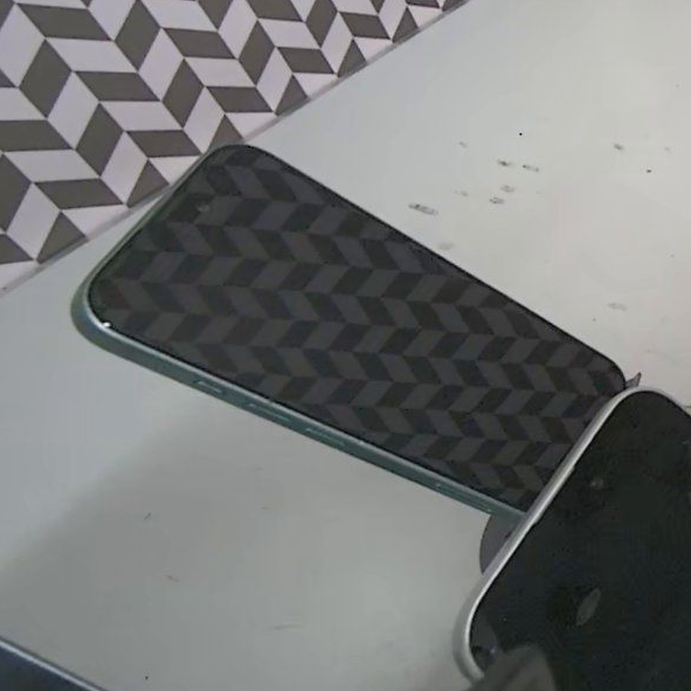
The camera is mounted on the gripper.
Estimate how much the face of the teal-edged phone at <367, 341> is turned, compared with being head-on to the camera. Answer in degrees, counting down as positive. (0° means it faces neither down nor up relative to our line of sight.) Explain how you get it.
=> Normal (right, down, forward): [0.43, -0.36, -0.83]
Result: -24
